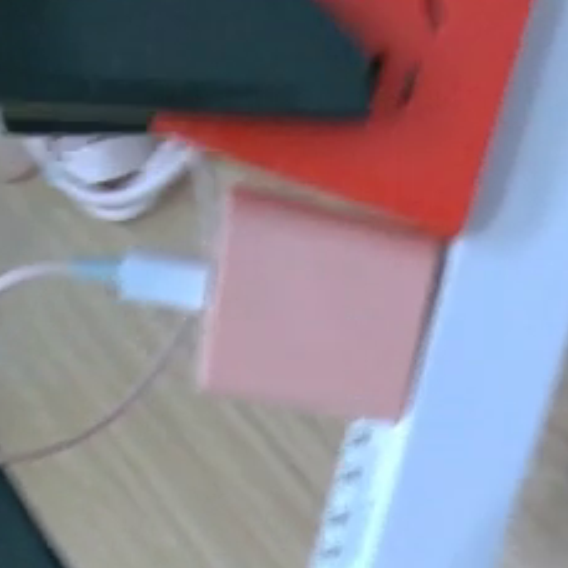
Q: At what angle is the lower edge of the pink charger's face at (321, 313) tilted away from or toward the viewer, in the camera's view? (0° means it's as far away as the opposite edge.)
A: 12 degrees away
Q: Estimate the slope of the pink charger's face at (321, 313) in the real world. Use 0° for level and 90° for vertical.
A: 58 degrees
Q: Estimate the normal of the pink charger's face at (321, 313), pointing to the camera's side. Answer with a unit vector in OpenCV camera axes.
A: x=0.07, y=0.17, z=-0.98
